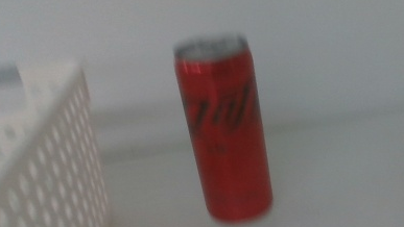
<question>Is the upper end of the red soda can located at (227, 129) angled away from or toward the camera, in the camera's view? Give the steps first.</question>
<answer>Ends: upper (212, 35); lower (241, 221)
Axis, lower to upper (right, down, forward): (-0.16, -0.87, -0.46)
Result: Toward the camera.</answer>
